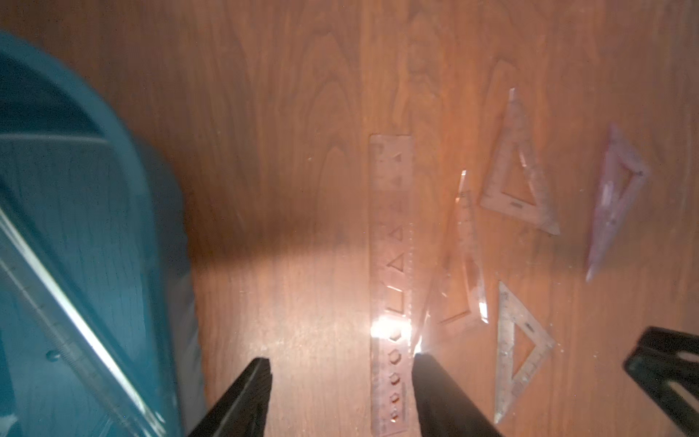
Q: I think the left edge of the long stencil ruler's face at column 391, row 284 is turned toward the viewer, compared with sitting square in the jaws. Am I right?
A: Yes
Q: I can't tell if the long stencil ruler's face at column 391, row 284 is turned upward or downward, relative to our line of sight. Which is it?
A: Downward
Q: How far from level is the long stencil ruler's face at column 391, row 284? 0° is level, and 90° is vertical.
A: 0 degrees
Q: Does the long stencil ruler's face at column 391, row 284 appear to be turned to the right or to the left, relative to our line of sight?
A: To the right
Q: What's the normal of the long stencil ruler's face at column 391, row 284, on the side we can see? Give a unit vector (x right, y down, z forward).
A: [0.24, 0.08, -0.97]
